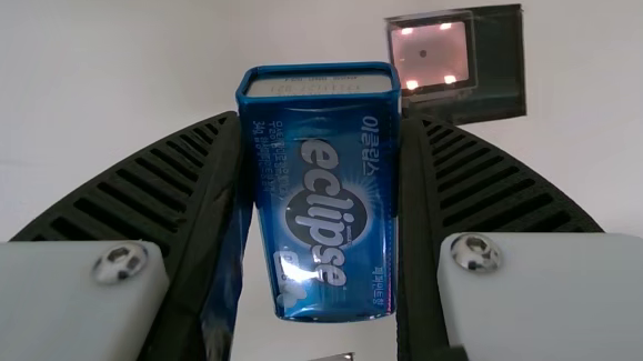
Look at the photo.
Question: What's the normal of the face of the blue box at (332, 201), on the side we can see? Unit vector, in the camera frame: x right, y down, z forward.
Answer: x=-0.10, y=0.52, z=-0.85

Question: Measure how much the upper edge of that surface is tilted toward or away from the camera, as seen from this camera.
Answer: 34° toward

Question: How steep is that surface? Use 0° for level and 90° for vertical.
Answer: 11°

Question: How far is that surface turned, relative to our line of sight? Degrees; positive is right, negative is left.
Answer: -5

